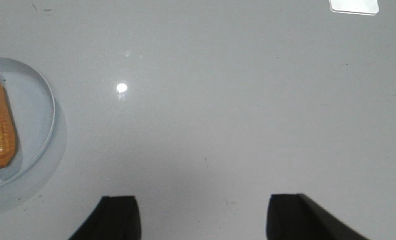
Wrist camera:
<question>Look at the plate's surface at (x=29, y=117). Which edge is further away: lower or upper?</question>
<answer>The upper edge</answer>
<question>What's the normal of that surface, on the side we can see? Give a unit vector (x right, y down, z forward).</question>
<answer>(0.03, -0.41, -0.91)</answer>
